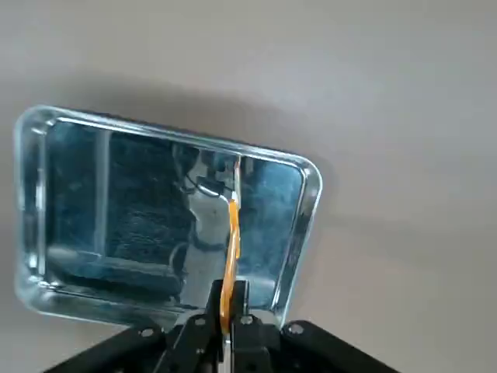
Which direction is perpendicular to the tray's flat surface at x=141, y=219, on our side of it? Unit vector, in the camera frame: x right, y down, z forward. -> (0.01, 0.28, -0.96)
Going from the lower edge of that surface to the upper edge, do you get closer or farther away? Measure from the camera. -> closer
